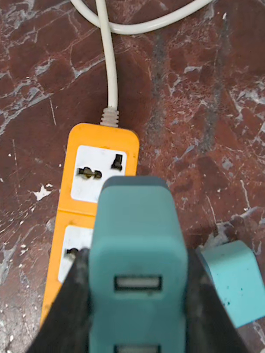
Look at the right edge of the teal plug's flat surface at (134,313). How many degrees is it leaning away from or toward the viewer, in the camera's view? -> away from the viewer by 1°
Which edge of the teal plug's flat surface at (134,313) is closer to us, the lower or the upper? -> the upper edge
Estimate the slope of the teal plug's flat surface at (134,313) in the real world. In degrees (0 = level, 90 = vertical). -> 10°
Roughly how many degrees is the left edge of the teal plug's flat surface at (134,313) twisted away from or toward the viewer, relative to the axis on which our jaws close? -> 0°
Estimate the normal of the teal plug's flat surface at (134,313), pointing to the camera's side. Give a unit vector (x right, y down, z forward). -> [0.00, 0.32, -0.95]
